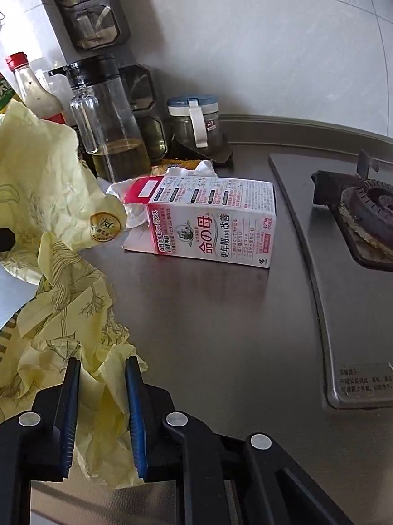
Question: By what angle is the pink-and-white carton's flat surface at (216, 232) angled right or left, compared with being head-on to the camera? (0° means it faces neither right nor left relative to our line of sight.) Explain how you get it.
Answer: Normal (right, down, forward): (-0.22, 0.65, -0.73)
Result: Left by 11°.

